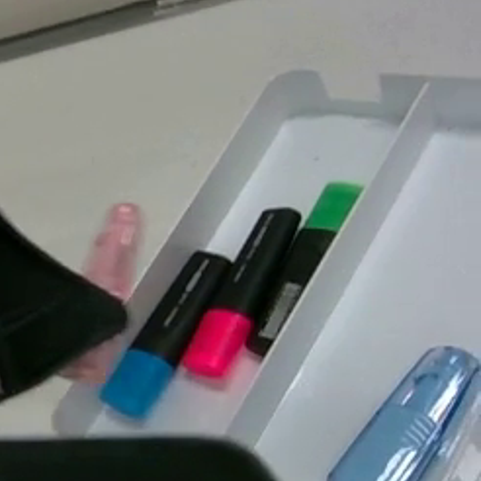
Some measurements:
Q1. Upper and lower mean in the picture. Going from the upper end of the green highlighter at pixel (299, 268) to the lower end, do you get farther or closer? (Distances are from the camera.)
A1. Closer.

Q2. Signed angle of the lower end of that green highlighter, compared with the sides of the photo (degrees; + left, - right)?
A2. 27

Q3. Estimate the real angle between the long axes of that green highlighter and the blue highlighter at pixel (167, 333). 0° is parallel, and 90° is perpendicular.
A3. 2 degrees.

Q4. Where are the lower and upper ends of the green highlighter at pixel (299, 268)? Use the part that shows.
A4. (255, 353) and (344, 180)

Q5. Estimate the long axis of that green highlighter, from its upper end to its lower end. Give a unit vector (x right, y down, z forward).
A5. x=-0.40, y=0.79, z=-0.46

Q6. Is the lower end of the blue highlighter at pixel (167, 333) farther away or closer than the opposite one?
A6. Closer.

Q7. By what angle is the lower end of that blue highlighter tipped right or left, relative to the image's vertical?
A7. 31 degrees left.

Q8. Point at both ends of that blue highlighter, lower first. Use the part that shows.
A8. (119, 413) and (214, 253)

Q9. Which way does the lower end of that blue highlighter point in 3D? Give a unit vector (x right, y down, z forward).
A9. x=-0.41, y=0.77, z=-0.49

